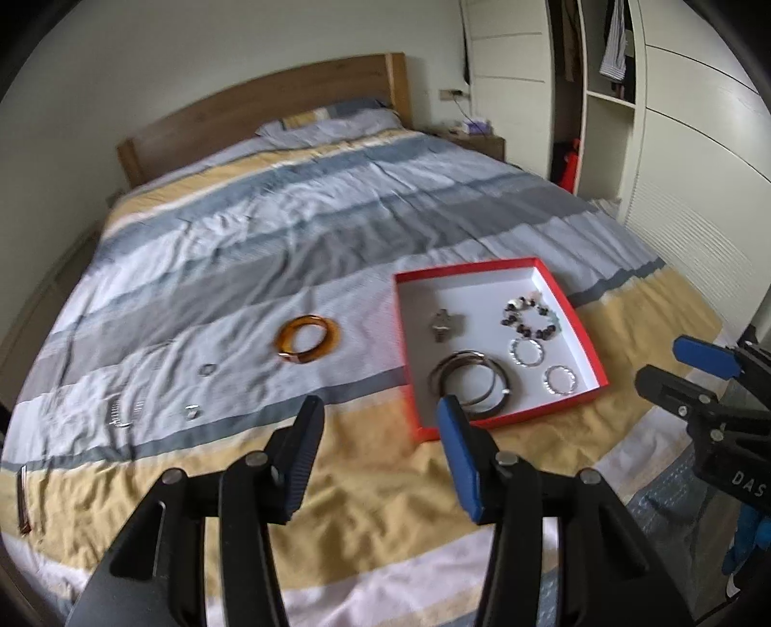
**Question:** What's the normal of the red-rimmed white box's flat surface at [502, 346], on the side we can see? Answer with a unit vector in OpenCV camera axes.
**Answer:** [-0.12, -0.66, -0.74]

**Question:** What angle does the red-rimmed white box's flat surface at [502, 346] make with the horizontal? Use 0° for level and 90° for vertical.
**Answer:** 4°.

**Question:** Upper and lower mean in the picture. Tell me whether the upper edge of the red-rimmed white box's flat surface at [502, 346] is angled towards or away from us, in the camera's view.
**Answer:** Away from us.

